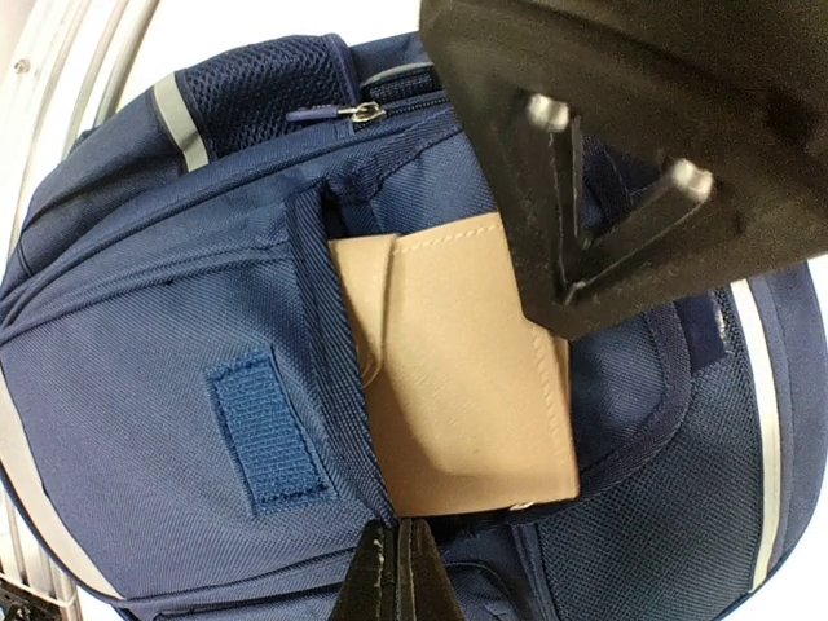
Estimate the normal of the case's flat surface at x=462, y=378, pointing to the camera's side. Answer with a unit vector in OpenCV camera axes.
x=-0.13, y=-0.02, z=-0.99
